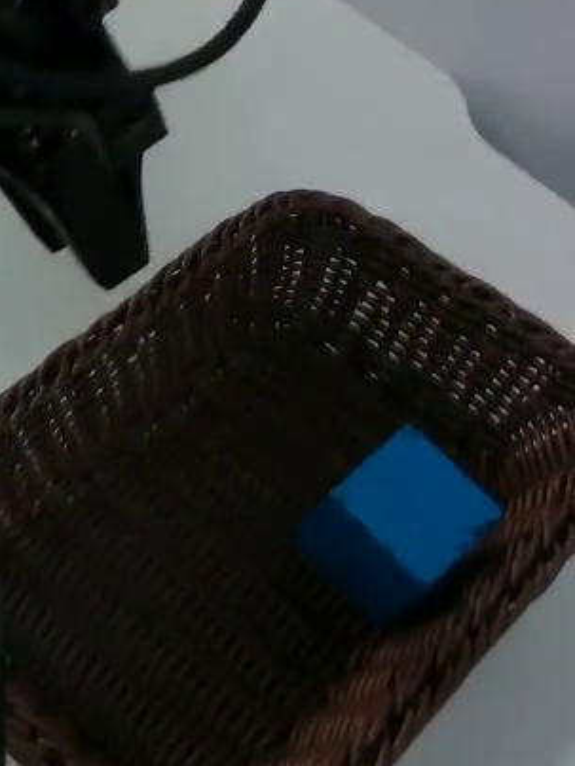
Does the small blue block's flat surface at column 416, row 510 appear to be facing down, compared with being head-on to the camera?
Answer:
no
